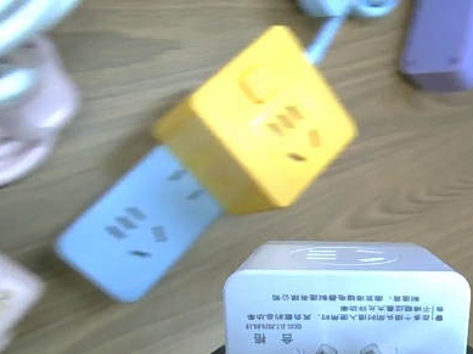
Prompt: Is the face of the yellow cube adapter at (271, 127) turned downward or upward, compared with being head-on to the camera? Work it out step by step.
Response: Normal (right, down, forward): x=0.39, y=-0.12, z=-0.91
Result: upward

